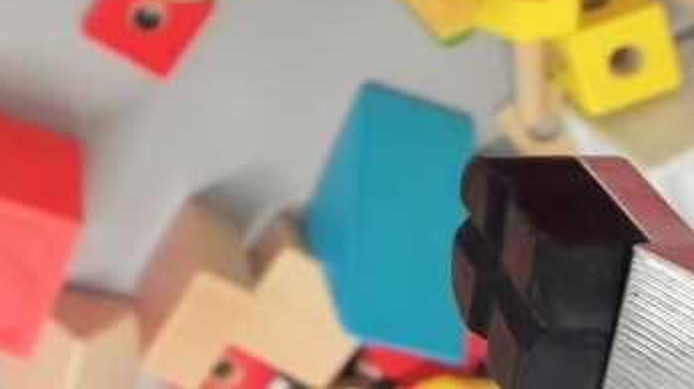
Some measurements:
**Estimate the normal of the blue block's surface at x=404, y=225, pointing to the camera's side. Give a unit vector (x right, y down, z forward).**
x=0.39, y=-0.24, z=-0.89

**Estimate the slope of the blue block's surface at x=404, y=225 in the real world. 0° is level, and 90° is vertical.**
47°.

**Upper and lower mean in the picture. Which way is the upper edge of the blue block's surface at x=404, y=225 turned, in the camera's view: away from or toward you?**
Away from me.

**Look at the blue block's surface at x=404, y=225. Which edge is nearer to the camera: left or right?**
The left edge.

